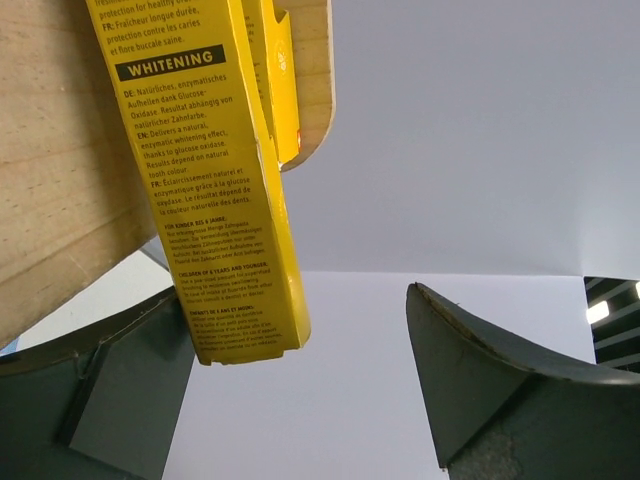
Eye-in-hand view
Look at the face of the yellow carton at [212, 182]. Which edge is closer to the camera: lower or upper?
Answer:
The upper edge.
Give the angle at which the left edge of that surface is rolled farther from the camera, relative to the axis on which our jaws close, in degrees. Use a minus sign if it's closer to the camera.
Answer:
0
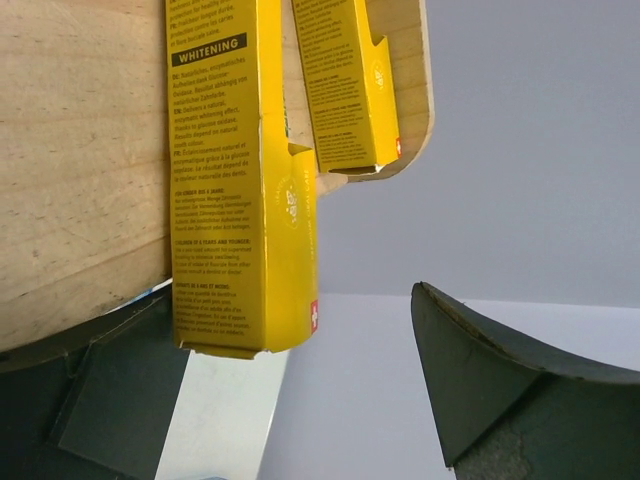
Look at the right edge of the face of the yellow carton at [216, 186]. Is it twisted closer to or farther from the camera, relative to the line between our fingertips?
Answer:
Closer to the camera.
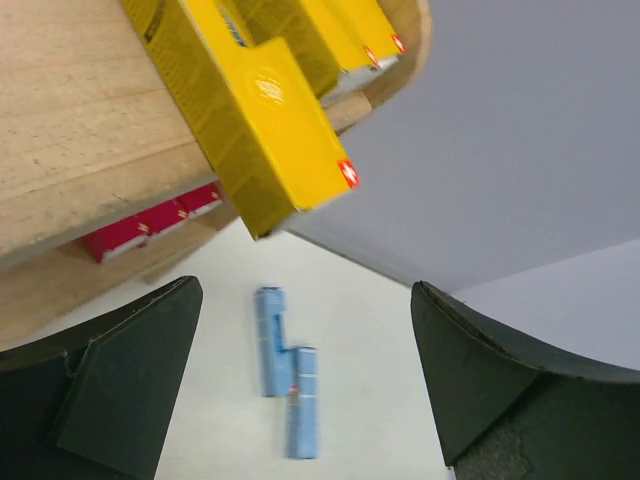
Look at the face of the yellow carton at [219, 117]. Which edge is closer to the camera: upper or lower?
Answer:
The upper edge.
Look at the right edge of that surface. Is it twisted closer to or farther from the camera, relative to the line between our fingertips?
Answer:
Closer to the camera.
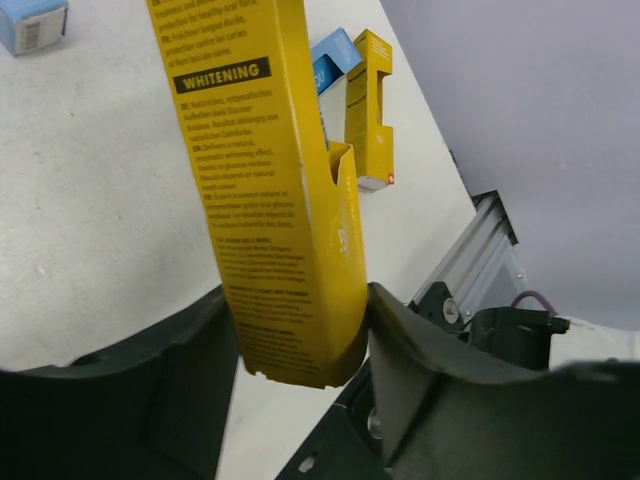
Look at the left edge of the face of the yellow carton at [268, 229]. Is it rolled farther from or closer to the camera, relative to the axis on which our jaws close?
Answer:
Farther from the camera.
